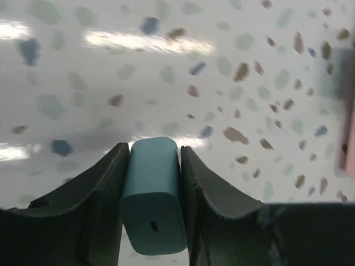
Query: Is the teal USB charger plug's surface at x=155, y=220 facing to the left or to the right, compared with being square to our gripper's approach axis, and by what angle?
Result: 1 degree left
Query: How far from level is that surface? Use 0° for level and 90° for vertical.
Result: 26 degrees
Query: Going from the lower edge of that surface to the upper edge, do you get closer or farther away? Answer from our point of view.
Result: closer
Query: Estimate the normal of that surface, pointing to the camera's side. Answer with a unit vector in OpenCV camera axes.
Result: [0.03, 0.48, -0.88]
